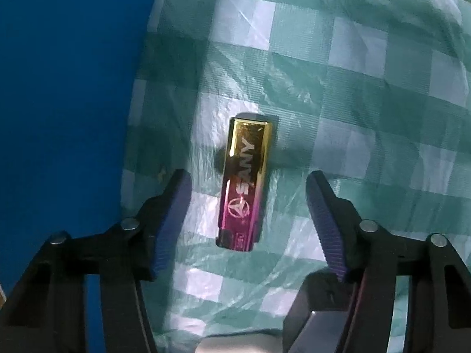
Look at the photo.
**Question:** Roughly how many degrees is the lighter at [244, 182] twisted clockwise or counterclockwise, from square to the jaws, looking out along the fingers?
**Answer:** 7° clockwise

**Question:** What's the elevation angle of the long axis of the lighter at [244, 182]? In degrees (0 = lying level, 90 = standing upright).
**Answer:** 1°

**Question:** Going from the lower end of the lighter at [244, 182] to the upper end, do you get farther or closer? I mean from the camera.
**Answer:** closer

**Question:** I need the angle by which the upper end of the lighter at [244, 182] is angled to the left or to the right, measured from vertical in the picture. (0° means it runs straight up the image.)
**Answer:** 8° to the right

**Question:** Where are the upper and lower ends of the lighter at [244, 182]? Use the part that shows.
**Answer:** [253, 113] and [234, 250]

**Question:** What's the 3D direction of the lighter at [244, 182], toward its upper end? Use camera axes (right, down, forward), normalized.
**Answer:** [0.12, -0.94, -0.31]

